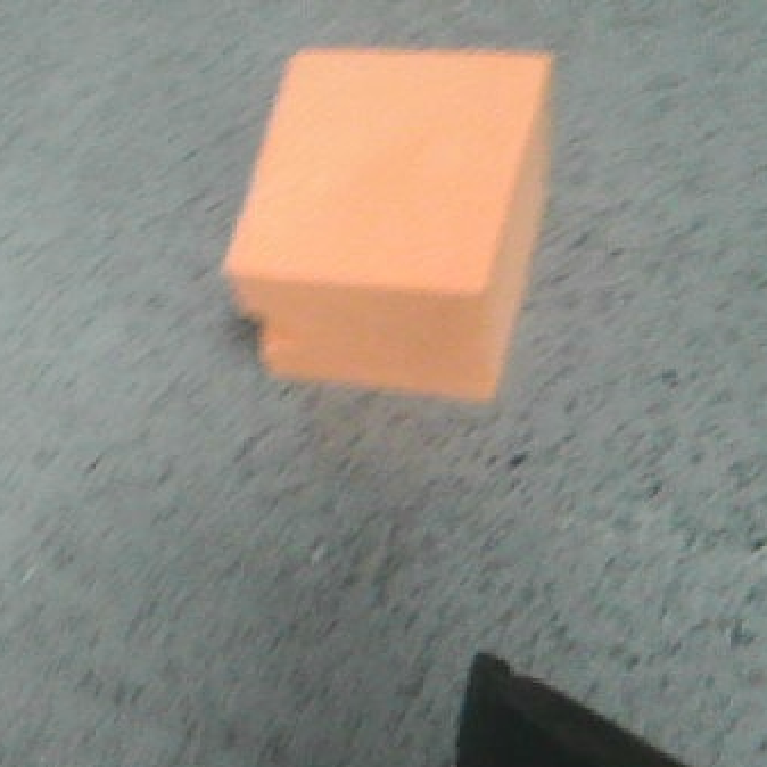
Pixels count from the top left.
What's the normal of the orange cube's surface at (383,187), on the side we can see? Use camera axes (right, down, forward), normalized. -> x=-0.11, y=-0.43, z=-0.90
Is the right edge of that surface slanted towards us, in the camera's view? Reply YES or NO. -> YES
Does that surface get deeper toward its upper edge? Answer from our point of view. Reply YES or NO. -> YES
